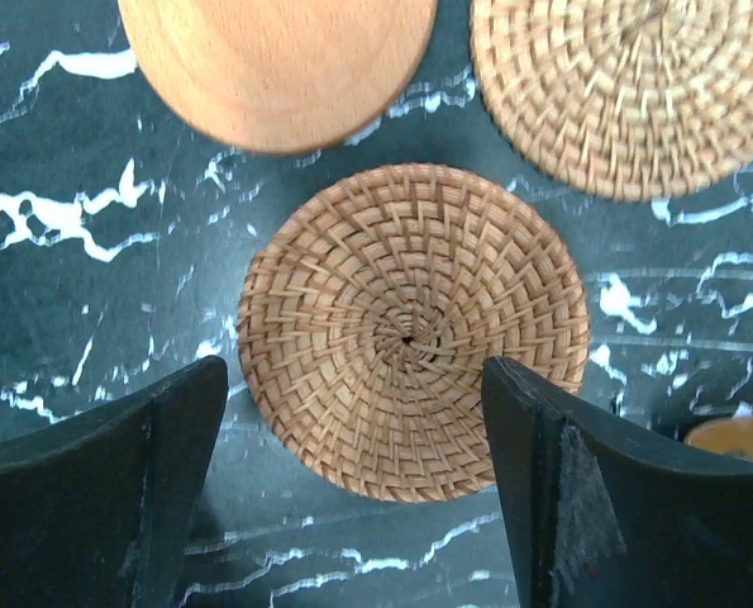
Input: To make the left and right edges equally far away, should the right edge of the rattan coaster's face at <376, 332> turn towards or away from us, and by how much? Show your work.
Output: Normal (right, down, forward): x=-0.07, y=0.19, z=-0.98
Result: turn it away from us by 4°
